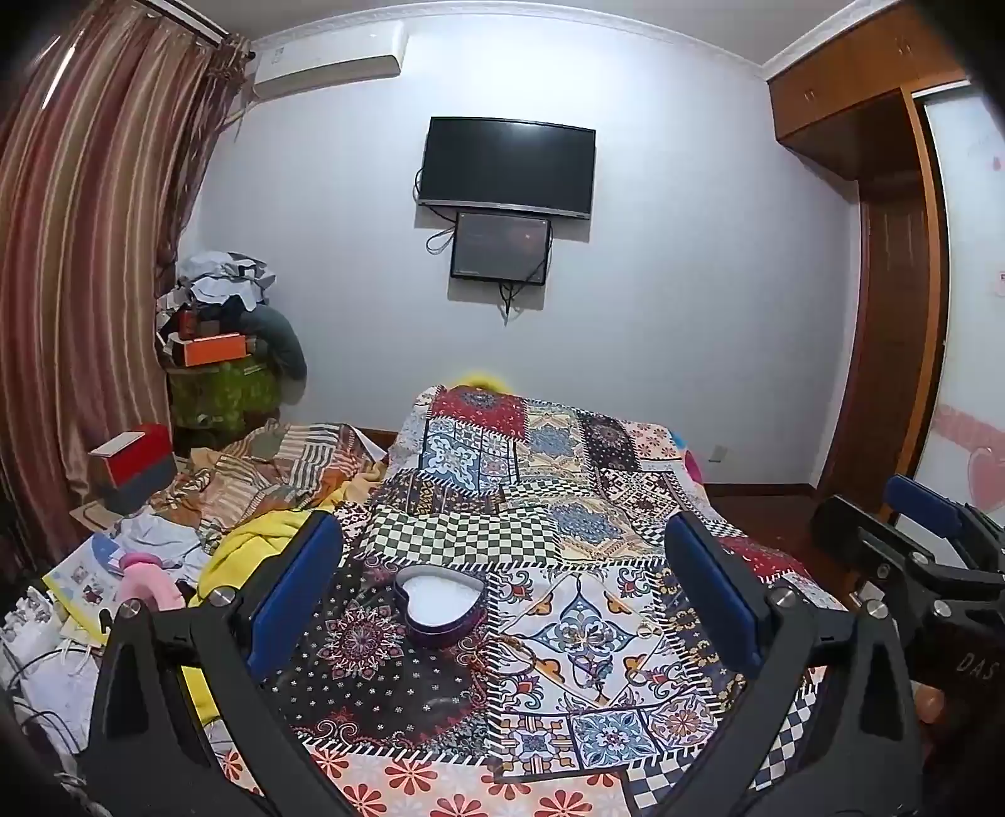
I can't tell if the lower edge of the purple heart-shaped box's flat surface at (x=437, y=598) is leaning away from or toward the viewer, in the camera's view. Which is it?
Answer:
Toward.
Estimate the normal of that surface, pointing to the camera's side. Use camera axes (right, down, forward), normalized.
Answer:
x=0.09, y=-0.96, z=-0.26
